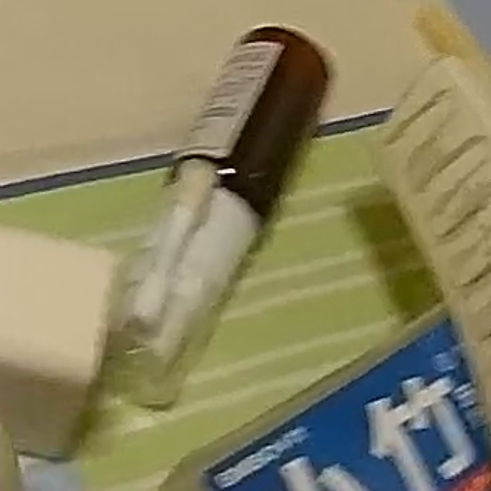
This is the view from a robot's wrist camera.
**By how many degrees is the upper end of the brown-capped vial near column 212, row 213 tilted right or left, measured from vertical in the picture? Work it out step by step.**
Ends: upper column 287, row 26; lower column 132, row 399
Result: 23° right

